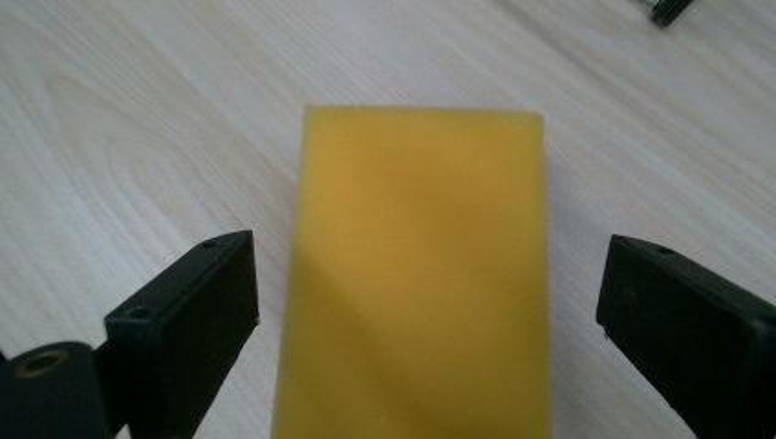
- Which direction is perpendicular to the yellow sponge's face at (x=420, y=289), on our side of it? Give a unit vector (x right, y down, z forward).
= (-0.02, -0.23, -0.97)
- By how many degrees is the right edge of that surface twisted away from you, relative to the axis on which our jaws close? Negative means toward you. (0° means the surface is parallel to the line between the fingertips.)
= -1
